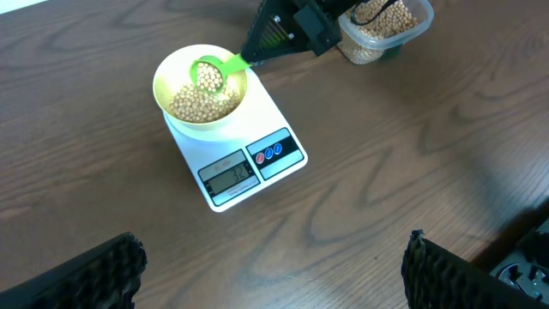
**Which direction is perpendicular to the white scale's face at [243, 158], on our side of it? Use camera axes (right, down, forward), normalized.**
[0.14, -0.30, -0.94]

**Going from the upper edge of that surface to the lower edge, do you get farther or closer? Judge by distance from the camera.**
closer

